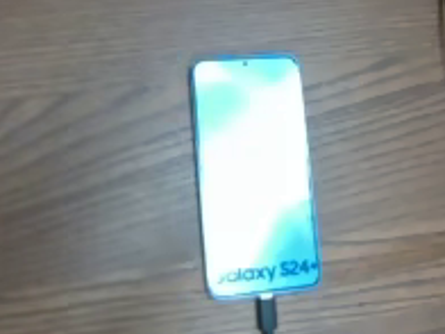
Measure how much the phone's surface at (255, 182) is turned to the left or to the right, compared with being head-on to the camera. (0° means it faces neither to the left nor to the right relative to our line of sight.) Right by 10°
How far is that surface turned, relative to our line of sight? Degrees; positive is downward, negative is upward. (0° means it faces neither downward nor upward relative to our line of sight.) -4
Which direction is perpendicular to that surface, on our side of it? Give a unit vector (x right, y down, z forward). [0.13, -0.10, -0.99]
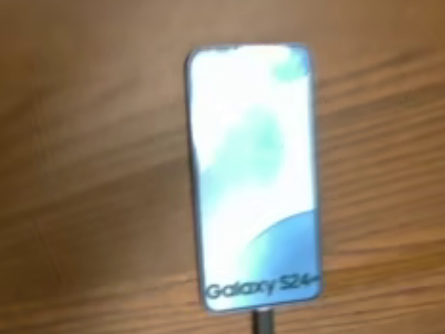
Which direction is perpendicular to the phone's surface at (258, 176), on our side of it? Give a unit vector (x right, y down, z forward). [0.16, 0.09, -0.98]
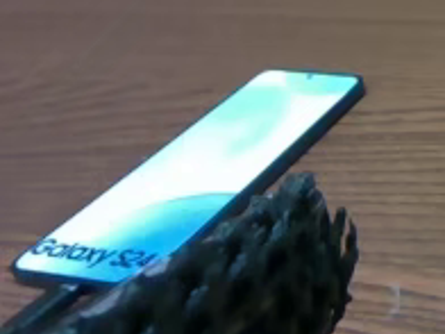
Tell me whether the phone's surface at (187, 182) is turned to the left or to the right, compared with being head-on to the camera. Left
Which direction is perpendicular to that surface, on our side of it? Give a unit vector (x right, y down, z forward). [-0.34, -0.78, -0.53]
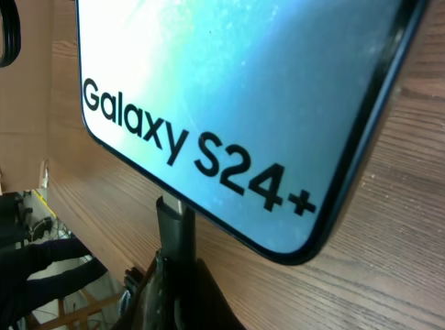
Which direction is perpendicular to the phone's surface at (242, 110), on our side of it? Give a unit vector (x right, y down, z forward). [-0.59, 0.22, -0.78]
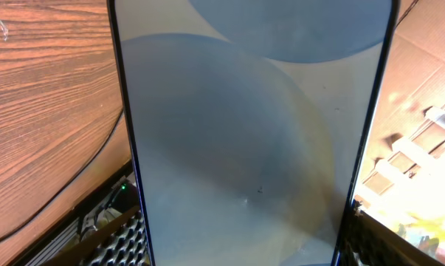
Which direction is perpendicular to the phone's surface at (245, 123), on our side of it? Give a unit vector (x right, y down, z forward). [-0.08, 0.38, -0.92]
